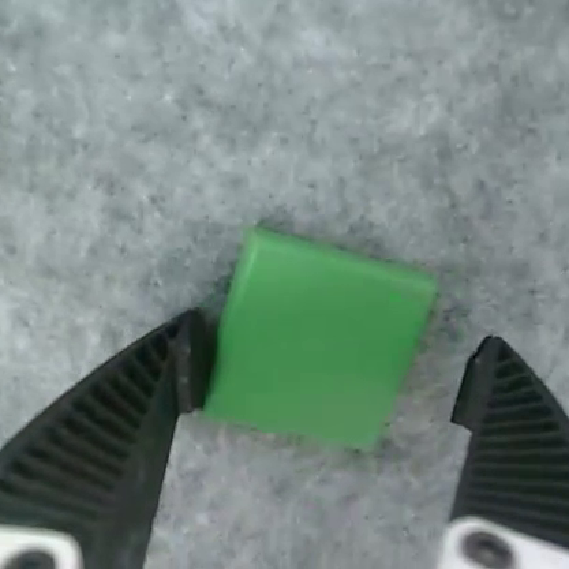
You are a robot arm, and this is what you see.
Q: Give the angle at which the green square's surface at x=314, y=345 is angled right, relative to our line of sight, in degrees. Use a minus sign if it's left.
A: 8
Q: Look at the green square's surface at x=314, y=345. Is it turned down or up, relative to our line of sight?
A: Down.
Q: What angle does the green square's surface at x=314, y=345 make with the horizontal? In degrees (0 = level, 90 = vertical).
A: 5°.
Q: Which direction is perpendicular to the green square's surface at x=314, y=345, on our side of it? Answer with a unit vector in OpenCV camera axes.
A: x=0.08, y=0.33, z=-0.94
